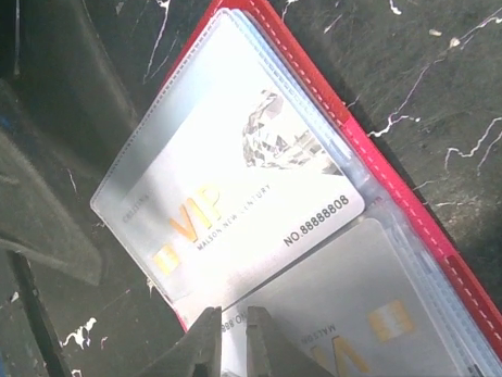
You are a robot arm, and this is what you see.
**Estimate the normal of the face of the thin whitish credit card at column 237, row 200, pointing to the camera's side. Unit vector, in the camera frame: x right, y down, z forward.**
x=-0.60, y=0.09, z=-0.80

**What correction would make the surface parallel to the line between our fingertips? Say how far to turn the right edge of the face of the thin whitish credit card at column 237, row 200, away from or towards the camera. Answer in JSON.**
{"turn": "away", "degrees": 39}

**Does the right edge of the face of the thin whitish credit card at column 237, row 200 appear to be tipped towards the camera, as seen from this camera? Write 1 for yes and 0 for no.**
1

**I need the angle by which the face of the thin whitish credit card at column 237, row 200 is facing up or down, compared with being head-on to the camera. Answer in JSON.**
{"direction": "down", "degrees": 8}

